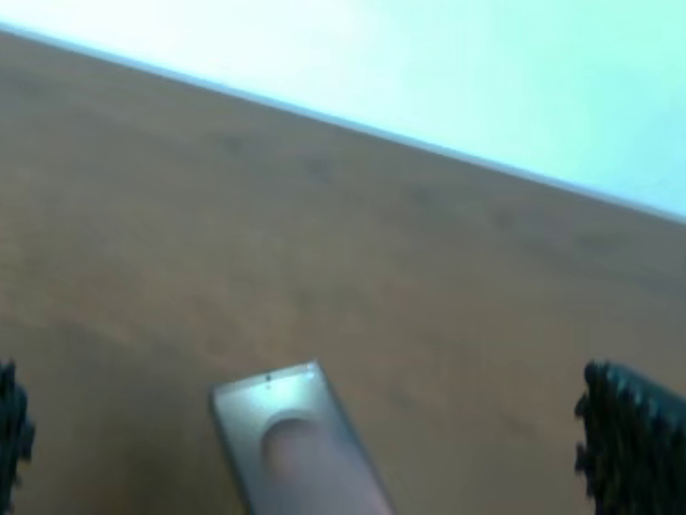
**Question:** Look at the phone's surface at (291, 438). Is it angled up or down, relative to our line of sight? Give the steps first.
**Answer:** Normal (right, down, forward): x=0.30, y=-0.68, z=-0.67
Result: up

